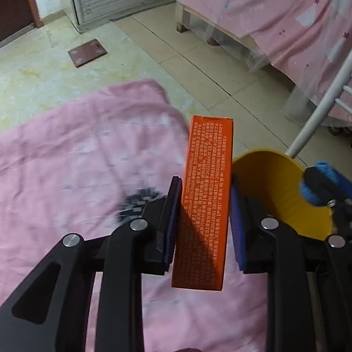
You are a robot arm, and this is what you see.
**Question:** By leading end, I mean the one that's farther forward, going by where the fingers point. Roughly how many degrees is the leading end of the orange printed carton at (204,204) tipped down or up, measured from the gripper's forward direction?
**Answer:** up by 47 degrees

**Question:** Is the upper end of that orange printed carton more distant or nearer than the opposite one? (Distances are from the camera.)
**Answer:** more distant

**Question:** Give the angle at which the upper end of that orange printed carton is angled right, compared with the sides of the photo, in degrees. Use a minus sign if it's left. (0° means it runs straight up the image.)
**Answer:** 7

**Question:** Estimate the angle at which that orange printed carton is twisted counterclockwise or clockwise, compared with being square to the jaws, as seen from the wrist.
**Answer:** clockwise by 9 degrees

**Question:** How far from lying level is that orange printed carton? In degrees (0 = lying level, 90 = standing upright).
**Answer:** 7 degrees

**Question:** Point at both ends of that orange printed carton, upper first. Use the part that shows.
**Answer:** (214,117) and (194,290)

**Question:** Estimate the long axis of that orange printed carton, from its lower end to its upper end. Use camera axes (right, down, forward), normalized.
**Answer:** x=0.16, y=-0.95, z=0.25

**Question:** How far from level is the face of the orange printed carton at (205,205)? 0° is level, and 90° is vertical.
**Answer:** 7 degrees

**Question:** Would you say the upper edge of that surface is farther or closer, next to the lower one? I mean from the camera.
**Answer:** farther

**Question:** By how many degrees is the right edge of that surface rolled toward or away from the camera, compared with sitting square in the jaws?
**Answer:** away from the camera by 2 degrees

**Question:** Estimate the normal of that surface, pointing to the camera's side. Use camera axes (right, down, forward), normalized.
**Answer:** x=-0.07, y=-0.27, z=-0.96

